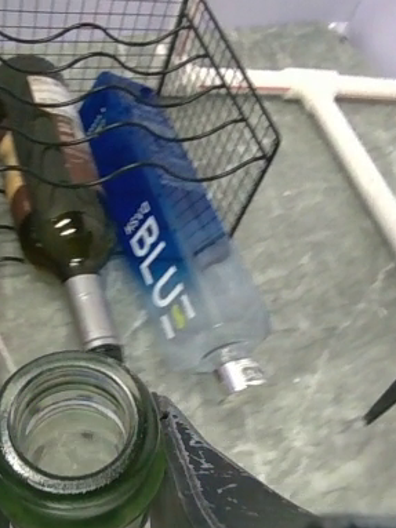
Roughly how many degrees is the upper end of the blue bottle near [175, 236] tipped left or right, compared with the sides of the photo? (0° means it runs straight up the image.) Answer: 24 deg left
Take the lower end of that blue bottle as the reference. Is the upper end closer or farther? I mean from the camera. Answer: farther
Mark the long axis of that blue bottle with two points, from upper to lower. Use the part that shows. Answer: [103, 73] and [242, 391]
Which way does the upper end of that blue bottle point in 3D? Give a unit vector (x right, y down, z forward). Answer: x=-0.36, y=-0.80, z=0.49
